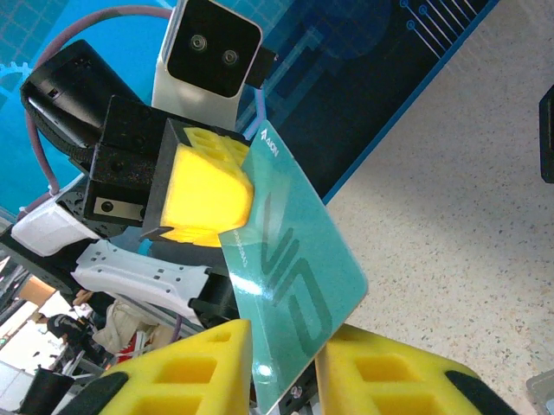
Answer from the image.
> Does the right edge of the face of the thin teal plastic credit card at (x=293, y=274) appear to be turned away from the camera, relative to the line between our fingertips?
no
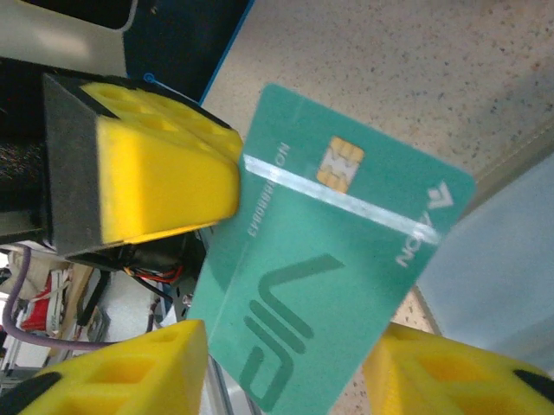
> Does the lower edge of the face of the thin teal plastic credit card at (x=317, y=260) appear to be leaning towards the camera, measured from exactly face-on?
no
